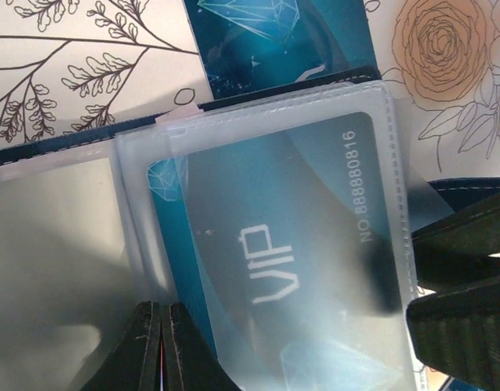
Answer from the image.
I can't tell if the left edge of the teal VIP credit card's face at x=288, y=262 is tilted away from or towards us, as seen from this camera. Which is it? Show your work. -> Normal (right, down, forward): (0.17, 0.18, -0.97)
Result: Towards
